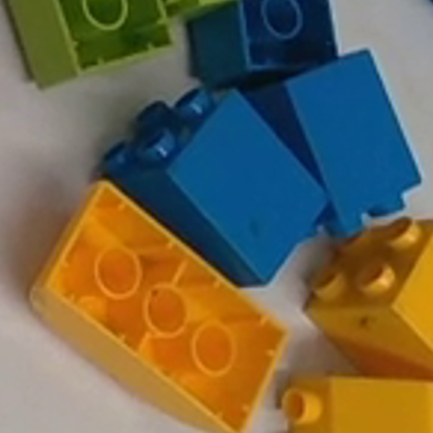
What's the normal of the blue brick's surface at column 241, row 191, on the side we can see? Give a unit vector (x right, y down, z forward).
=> (0.61, -0.11, -0.79)
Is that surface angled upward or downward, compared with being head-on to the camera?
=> up
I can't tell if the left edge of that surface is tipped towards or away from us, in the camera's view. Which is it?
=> towards
